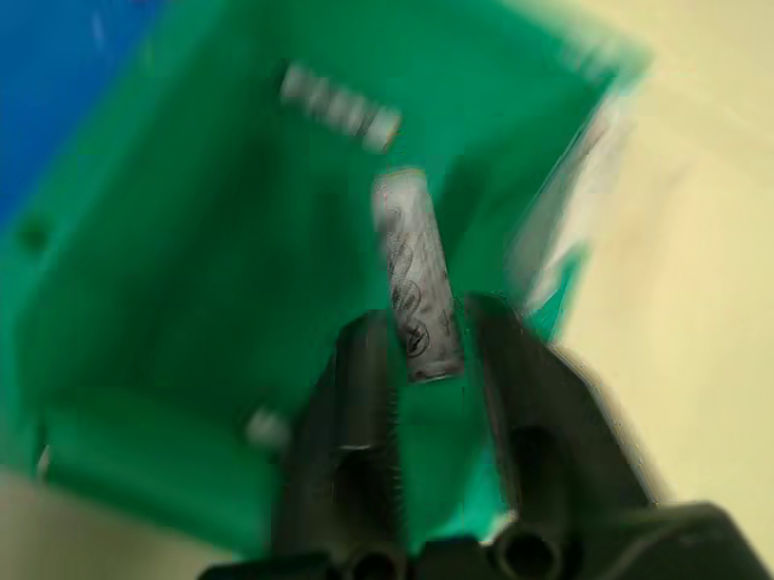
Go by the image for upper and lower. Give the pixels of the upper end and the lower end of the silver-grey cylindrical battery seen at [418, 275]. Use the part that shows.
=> [395, 171] and [441, 378]
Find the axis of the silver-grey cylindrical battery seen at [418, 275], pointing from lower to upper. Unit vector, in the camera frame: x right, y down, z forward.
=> x=-0.17, y=-0.89, z=0.42
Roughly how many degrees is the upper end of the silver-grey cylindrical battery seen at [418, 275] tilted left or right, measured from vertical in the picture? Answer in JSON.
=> {"direction": "left", "degrees": 12}
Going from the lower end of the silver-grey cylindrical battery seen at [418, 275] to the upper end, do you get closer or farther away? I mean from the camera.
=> farther away
